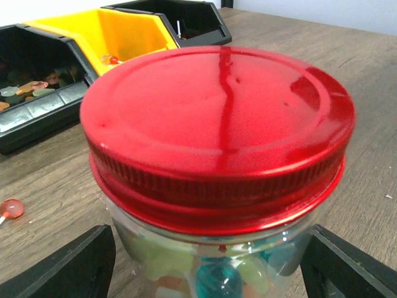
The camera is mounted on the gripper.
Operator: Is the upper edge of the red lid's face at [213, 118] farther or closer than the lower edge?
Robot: farther
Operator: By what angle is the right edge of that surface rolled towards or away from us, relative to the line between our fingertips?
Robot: 0 degrees
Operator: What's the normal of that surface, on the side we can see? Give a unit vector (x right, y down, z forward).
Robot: (-0.02, -0.76, -0.65)
